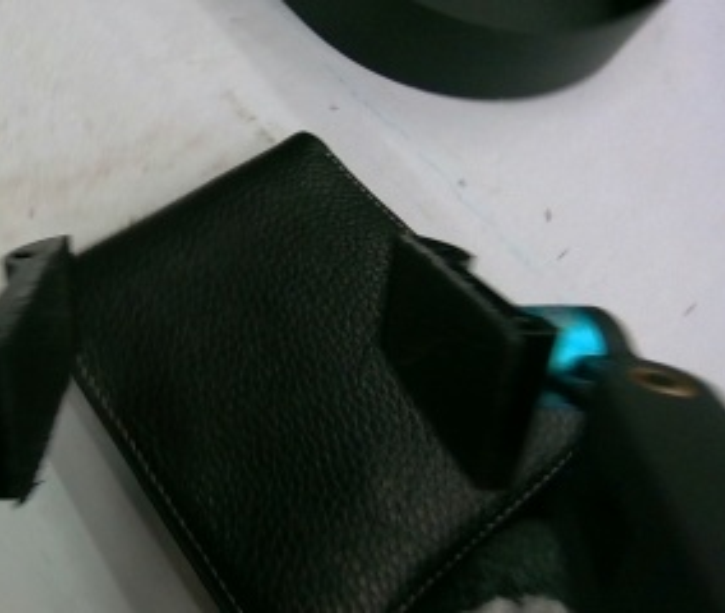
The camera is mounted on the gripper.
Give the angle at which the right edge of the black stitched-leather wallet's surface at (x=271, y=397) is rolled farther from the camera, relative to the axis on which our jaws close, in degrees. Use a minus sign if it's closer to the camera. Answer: 2
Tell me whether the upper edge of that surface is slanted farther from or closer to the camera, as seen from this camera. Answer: Farther from the camera.
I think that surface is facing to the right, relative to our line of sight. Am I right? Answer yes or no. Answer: Yes.
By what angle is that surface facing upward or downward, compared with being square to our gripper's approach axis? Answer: Upward by 41°.
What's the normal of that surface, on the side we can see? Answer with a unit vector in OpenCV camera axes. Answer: (0.32, -0.40, -0.86)
